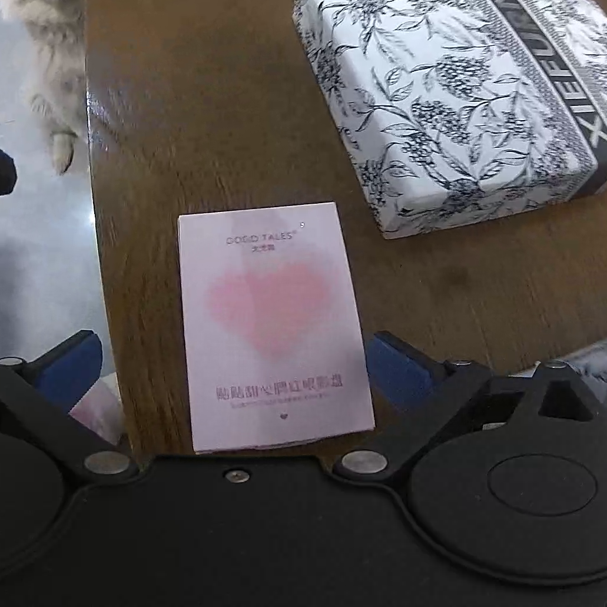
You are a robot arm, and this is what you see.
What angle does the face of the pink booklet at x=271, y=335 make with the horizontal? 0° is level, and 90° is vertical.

2°

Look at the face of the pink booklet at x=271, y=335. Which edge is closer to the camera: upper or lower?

lower

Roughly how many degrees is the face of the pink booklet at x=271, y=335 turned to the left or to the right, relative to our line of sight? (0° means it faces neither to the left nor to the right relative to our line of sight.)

right by 3°

